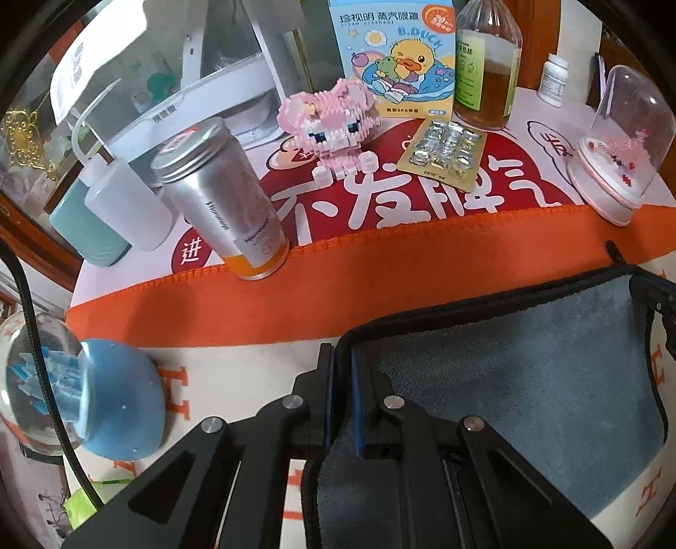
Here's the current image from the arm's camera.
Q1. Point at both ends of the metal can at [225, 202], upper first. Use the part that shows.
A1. [181, 132] and [272, 272]

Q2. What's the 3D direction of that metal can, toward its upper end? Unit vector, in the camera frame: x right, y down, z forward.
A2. [-0.21, -0.56, -0.80]

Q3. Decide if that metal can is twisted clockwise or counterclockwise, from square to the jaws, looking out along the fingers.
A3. counterclockwise

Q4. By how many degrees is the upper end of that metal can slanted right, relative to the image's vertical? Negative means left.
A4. -33

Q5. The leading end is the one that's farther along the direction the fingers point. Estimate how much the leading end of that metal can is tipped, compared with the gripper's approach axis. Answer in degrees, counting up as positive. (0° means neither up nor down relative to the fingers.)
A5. -48

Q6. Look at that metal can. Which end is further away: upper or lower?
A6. lower

